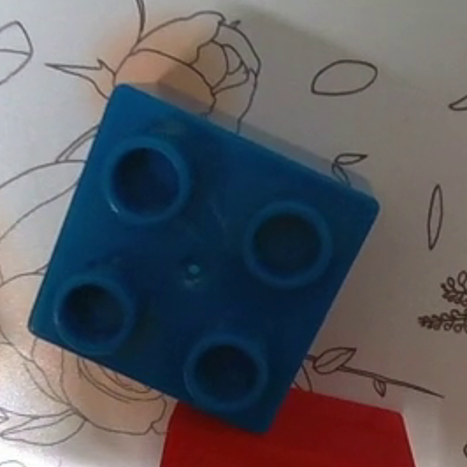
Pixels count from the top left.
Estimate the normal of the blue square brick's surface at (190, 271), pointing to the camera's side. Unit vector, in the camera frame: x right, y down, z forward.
[-0.10, 0.17, -0.98]
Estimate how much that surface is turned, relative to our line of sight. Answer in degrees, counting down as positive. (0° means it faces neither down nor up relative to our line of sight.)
13
